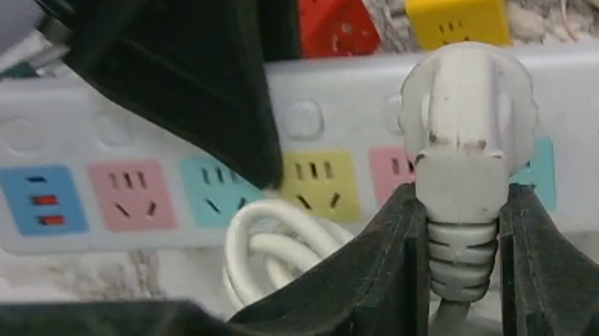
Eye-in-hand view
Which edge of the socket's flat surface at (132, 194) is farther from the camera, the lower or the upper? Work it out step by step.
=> Normal (right, down, forward): (-0.31, 0.39, -0.87)
Result: The lower edge.
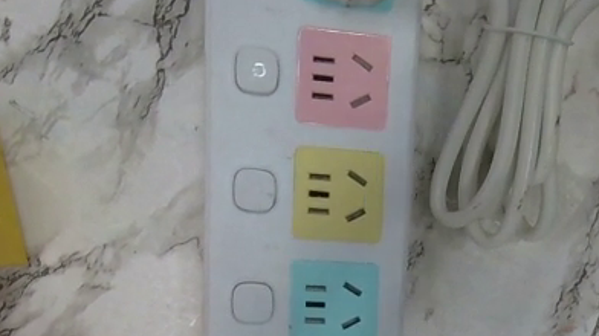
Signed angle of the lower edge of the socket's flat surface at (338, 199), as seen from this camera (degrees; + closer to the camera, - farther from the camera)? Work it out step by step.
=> Normal (right, down, forward): (0.02, -0.12, -0.99)
Result: 4
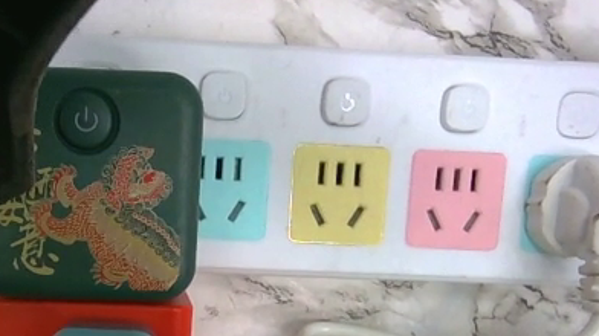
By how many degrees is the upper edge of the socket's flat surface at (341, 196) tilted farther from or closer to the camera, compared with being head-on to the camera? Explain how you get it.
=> Normal (right, down, forward): (0.28, -0.08, -0.96)
Result: Farther from the camera by 2°.
